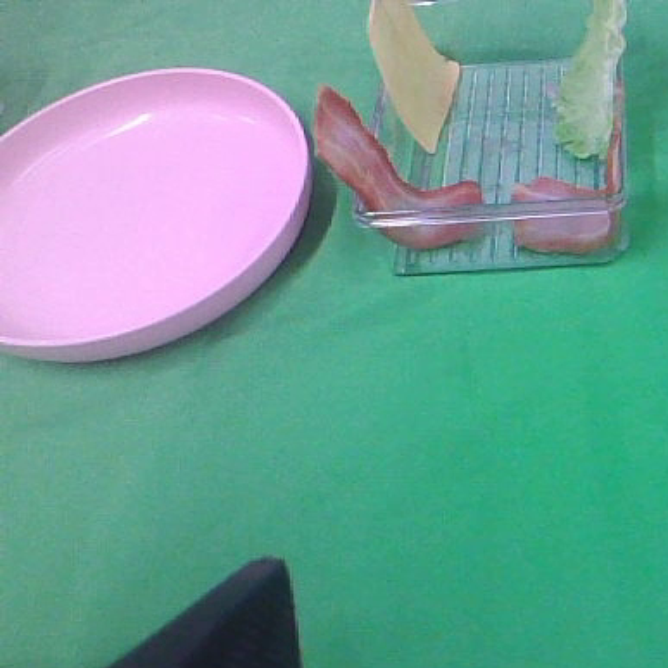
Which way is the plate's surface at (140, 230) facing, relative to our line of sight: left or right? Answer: left
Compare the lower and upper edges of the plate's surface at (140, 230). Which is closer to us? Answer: lower
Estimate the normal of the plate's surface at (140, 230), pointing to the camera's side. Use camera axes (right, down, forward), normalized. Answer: [-0.29, -0.60, -0.75]
